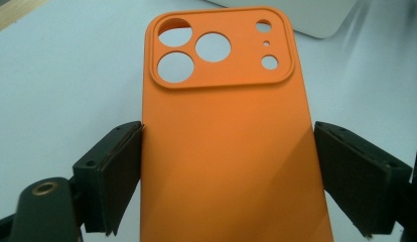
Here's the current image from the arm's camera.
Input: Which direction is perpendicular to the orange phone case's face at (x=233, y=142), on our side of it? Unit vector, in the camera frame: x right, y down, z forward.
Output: (0.01, -0.27, -0.96)
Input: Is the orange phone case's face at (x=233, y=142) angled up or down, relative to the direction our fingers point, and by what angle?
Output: 33 degrees up.
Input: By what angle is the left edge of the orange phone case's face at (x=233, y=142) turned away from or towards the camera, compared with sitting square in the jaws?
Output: 1 degree away.
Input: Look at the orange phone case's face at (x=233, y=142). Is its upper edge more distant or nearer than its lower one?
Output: More distant.
